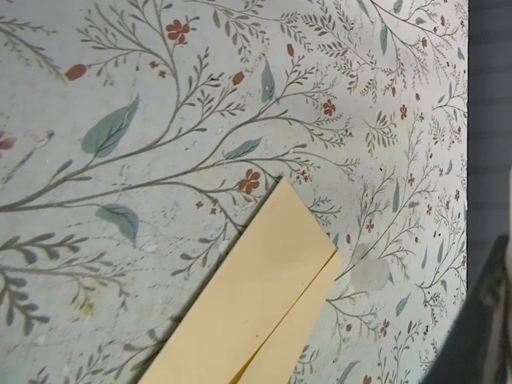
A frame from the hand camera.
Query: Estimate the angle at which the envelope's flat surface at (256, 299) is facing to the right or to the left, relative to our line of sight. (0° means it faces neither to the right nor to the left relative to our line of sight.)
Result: to the right by 48°
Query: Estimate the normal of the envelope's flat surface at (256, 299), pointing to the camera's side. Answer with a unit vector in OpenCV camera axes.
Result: [0.72, 0.02, -0.69]
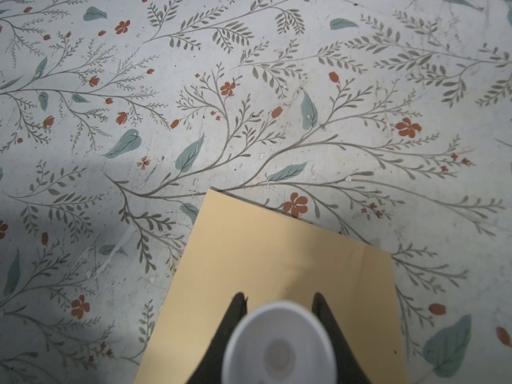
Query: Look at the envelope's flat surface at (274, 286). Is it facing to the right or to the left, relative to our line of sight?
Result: to the left
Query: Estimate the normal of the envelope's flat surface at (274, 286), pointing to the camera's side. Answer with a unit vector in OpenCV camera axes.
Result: [-0.27, -0.24, -0.93]
